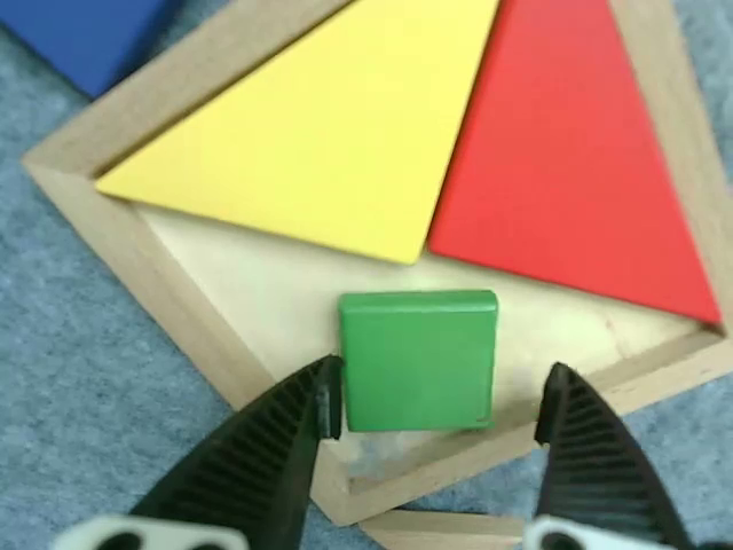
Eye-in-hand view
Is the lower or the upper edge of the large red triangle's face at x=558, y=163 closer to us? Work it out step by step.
Normal (right, down, forward): (-0.03, 0.41, -0.91)
Result: Upper.
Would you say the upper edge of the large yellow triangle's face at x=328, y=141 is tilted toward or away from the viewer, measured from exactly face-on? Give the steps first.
Normal (right, down, forward): (-0.05, 0.41, -0.91)
Result: Toward.
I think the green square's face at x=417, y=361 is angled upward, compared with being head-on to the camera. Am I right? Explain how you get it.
Normal (right, down, forward): (-0.05, 0.43, -0.90)
Result: No.
